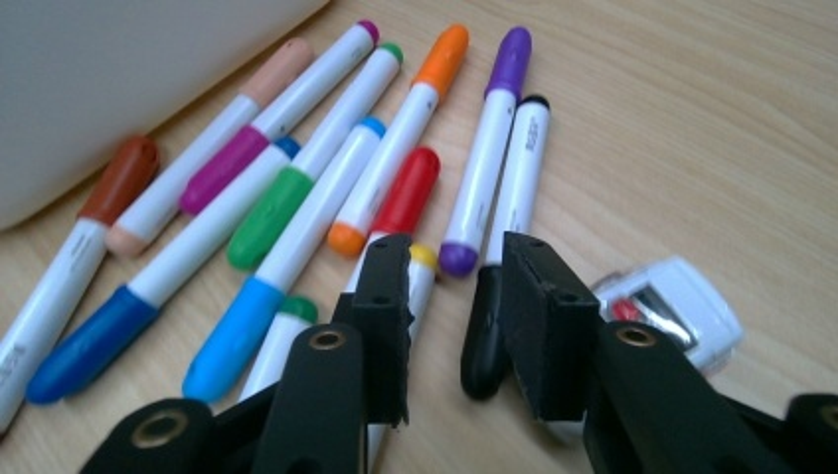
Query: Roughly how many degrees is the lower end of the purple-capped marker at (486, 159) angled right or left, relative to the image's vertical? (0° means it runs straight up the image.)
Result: Left by 15 deg
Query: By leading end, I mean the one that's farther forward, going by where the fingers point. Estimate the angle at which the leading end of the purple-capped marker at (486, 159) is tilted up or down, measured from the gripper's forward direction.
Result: Up by 47 deg
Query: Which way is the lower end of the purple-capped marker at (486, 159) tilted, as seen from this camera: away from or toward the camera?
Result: Toward
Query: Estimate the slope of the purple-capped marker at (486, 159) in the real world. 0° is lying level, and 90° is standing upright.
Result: 0 deg
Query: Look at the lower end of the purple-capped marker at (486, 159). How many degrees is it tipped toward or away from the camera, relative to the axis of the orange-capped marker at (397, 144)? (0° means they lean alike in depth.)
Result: Toward by 1 deg
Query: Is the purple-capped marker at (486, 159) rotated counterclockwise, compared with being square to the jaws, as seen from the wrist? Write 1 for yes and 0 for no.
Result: 0
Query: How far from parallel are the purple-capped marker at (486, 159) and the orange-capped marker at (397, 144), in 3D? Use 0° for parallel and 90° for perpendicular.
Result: 8 deg
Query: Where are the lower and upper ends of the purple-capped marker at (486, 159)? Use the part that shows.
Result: (454, 276) and (521, 27)
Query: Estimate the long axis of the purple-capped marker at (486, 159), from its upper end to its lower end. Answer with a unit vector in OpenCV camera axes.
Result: (-0.28, 0.87, -0.41)
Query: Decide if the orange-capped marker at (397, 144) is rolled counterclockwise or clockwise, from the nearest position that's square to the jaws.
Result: Clockwise
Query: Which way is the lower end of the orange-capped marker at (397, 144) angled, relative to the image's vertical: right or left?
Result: Left
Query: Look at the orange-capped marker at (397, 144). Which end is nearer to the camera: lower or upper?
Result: Lower
